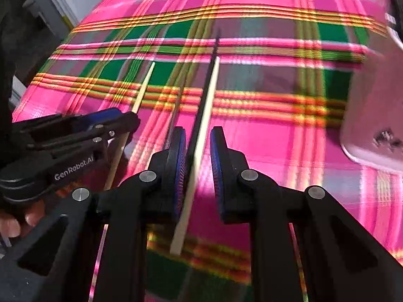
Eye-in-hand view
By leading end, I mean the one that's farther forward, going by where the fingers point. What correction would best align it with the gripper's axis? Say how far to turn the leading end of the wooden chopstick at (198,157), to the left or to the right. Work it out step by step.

Ends: upper (217,56); lower (176,255)
Axis, lower to upper (right, down, forward): (0.18, -0.93, 0.33)
Fingers: (-0.03, -0.55, 0.83)
Result: turn it left by 14°

